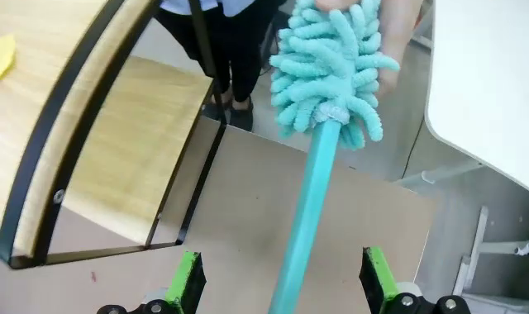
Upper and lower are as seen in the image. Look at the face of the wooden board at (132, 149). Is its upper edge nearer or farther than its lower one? farther
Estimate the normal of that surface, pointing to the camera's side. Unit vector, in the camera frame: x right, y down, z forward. (0.04, -0.24, -0.97)
